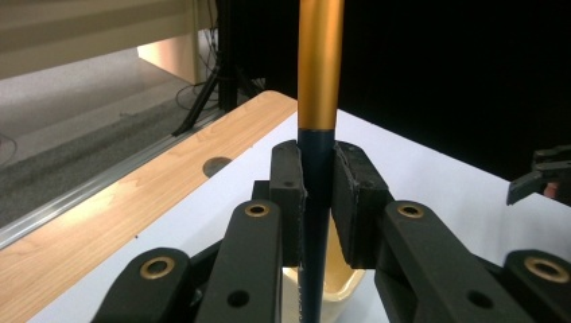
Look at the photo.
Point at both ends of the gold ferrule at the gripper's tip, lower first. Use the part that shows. x=318, y=129 and x=322, y=0
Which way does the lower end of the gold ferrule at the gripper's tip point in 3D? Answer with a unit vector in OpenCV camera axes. x=0.00, y=0.94, z=0.35
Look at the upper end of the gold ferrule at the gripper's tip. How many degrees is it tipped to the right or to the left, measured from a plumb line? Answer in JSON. {"direction": "left", "degrees": 9}
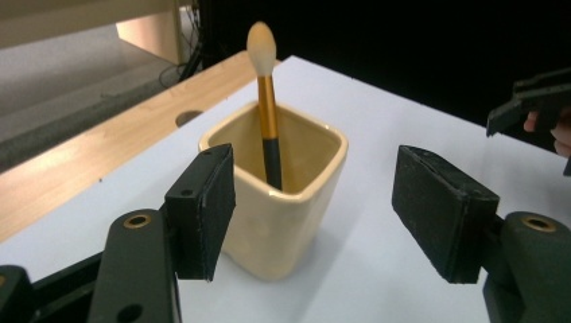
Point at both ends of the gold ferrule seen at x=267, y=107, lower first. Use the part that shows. x=269, y=138 and x=265, y=76
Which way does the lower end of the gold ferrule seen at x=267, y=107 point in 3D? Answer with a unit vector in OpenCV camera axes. x=0.07, y=0.99, z=0.09
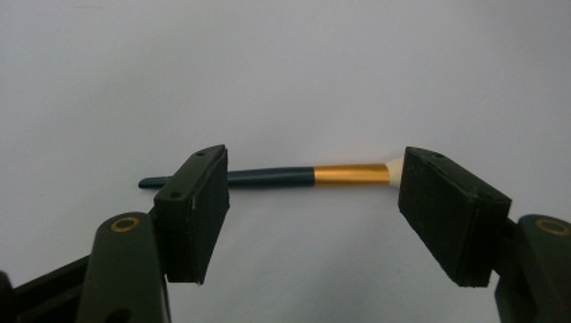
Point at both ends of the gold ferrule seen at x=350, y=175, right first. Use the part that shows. x=388, y=173 and x=314, y=176
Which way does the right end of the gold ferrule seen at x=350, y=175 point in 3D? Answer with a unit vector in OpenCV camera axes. x=1.00, y=-0.04, z=0.03
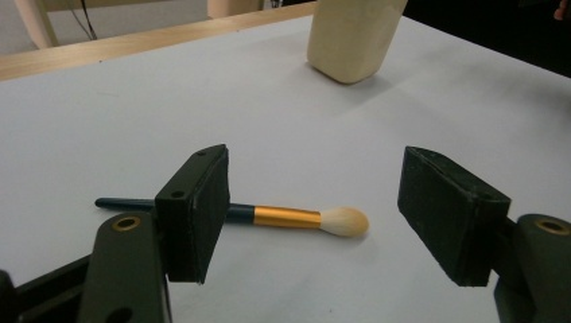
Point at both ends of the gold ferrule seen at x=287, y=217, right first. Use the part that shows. x=320, y=220 and x=254, y=214
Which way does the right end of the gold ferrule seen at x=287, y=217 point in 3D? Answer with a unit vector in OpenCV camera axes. x=0.99, y=0.11, z=0.08
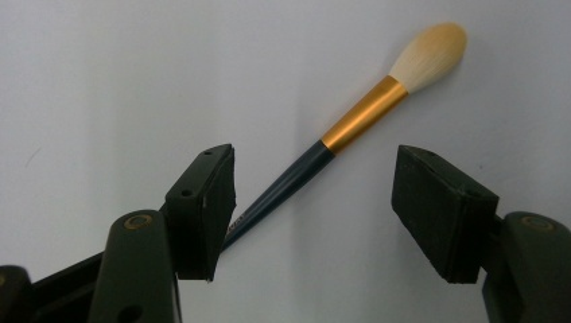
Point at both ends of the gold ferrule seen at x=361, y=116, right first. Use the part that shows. x=399, y=83 and x=327, y=147
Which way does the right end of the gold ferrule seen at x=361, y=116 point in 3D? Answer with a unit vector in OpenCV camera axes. x=0.72, y=-0.66, z=-0.23
